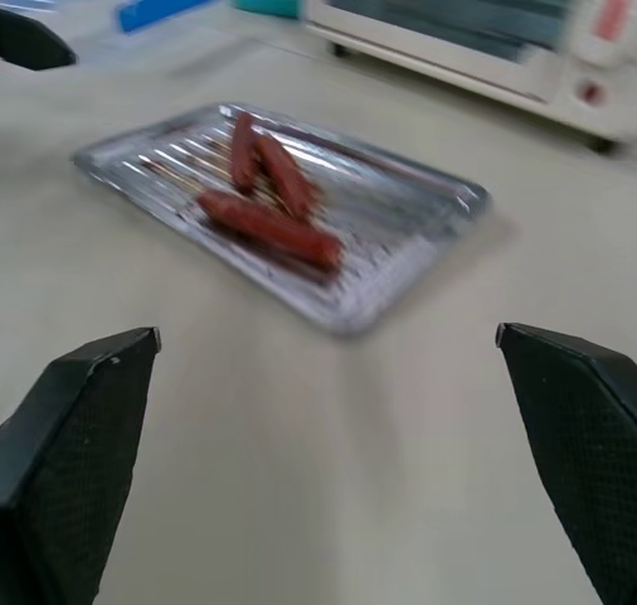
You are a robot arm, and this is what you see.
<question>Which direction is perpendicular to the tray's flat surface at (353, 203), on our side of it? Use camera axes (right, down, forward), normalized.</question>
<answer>[-0.04, -0.72, -0.69]</answer>
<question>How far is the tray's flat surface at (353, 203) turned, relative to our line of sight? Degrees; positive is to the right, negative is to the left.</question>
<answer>0</answer>
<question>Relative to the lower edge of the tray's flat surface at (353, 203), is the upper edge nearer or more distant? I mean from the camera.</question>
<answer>more distant</answer>
